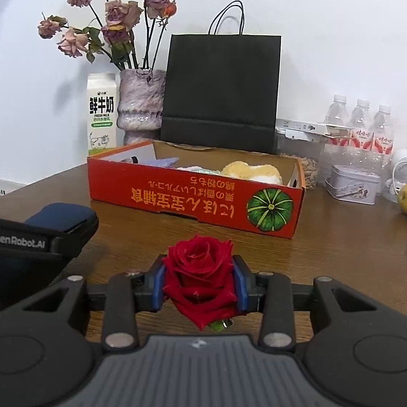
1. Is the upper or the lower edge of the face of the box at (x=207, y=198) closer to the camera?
Upper
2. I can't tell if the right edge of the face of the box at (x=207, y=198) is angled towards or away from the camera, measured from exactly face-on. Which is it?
Towards
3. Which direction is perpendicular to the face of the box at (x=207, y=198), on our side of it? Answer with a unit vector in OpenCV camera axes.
(-0.30, 0.36, -0.88)
